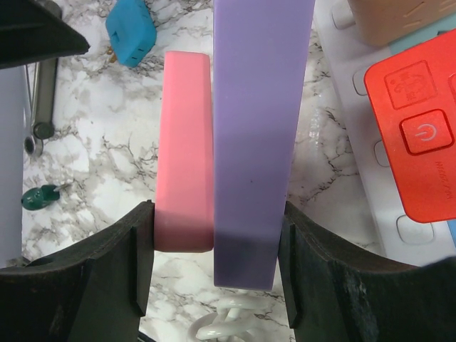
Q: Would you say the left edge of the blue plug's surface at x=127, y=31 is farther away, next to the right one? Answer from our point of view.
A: yep
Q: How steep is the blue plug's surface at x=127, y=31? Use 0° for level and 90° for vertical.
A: 1°
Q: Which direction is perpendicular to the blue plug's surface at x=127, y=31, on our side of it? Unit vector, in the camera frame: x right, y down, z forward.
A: [-0.56, 0.03, -0.82]
